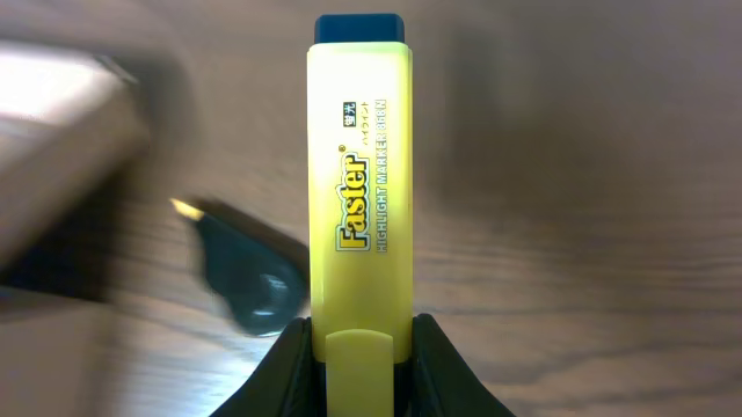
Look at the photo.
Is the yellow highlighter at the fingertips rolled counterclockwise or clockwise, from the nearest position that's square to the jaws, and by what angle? 0 deg
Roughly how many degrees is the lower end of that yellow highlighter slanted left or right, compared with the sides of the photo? 1 deg left
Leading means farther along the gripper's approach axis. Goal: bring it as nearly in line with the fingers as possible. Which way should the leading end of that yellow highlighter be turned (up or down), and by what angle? turn it 67 deg down
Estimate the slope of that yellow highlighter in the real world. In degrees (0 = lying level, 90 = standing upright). 9 deg
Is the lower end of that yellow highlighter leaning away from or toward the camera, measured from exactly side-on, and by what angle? 3 deg away
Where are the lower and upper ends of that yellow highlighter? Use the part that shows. (358, 416) and (362, 14)
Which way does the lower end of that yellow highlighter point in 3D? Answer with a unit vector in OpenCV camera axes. x=-0.01, y=1.00, z=0.03
